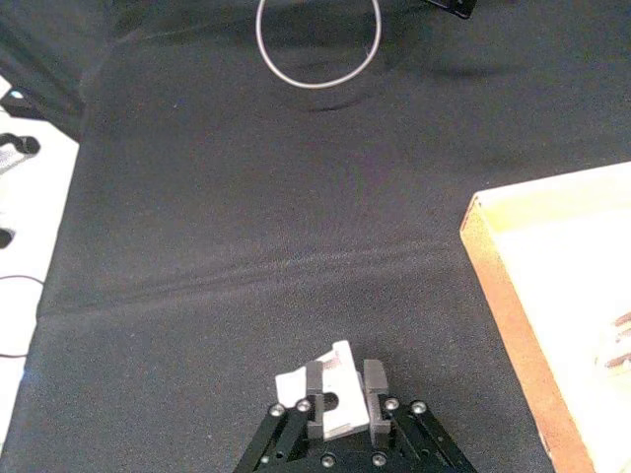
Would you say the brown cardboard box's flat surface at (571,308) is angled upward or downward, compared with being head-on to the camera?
upward

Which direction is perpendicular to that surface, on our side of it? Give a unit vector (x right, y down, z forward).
[-0.09, -0.48, -0.87]

